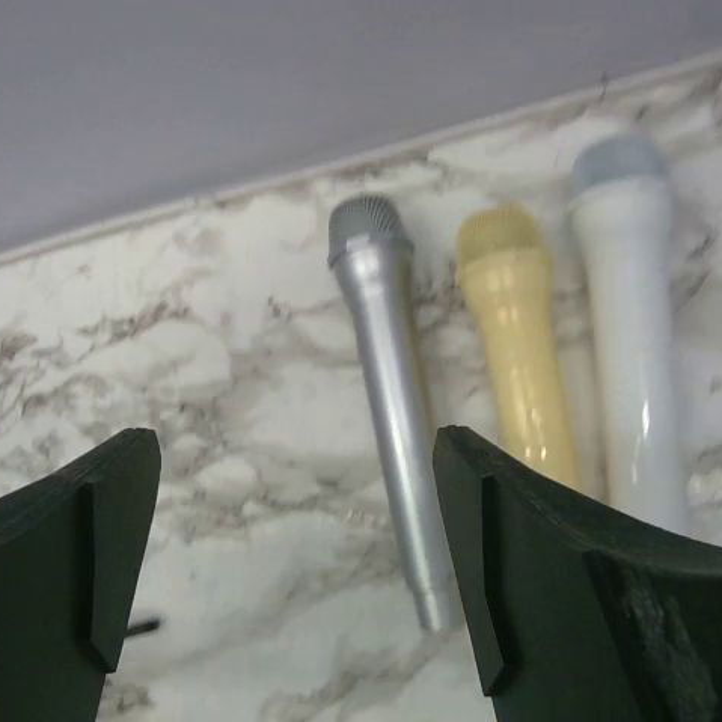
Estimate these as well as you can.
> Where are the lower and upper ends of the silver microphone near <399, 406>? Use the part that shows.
<437, 630> and <362, 195>
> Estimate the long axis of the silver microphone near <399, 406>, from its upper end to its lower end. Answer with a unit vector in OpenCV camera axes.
[0.16, 0.98, -0.14]
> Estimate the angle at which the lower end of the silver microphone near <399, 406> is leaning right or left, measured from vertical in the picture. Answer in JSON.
{"direction": "right", "degrees": 10}
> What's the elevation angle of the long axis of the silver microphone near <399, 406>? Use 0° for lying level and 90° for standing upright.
6 degrees
